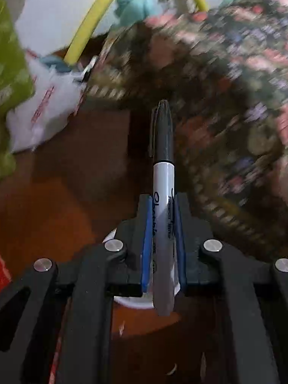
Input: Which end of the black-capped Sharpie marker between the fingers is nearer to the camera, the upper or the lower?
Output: the lower end
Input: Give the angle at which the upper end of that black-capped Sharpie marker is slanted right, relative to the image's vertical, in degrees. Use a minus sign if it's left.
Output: -1
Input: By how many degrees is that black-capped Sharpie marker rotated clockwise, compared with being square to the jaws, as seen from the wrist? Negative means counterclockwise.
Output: -1
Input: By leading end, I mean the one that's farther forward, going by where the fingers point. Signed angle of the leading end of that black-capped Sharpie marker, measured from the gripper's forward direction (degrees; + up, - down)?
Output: 46
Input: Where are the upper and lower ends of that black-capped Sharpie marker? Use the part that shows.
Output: (162, 100) and (166, 316)
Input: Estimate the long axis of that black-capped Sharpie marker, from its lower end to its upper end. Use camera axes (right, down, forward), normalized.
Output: x=0.01, y=-0.96, z=0.28
